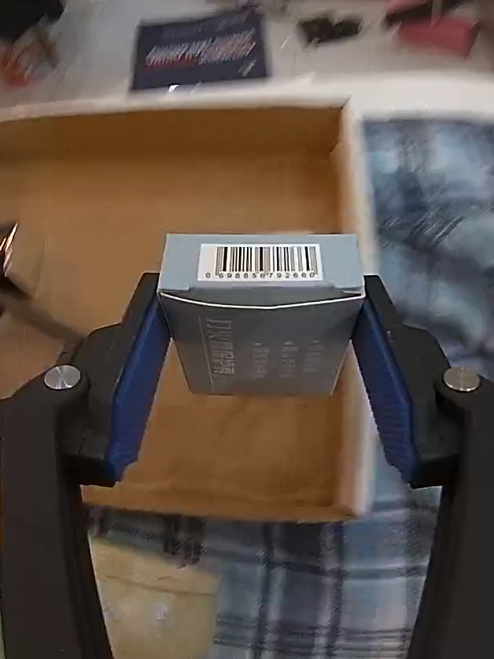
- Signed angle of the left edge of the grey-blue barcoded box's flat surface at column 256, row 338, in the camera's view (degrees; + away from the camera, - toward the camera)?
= 3
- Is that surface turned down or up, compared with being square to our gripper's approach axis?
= Down.
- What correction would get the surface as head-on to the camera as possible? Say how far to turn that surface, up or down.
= Turn it 57° up.
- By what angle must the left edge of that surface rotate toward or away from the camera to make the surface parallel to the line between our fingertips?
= Turn it 2° toward the camera.
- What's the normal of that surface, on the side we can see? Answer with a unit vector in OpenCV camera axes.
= [-0.04, 0.83, -0.56]
